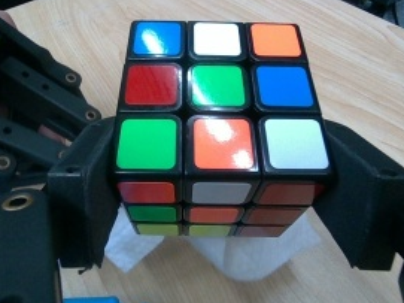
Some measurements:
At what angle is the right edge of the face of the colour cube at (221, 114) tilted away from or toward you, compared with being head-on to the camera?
Away from me by 7°
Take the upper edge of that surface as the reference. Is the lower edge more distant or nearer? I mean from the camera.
Nearer
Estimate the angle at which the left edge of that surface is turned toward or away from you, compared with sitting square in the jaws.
Away from me by 1°
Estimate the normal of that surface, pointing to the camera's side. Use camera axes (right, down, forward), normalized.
x=0.05, y=-0.46, z=-0.89
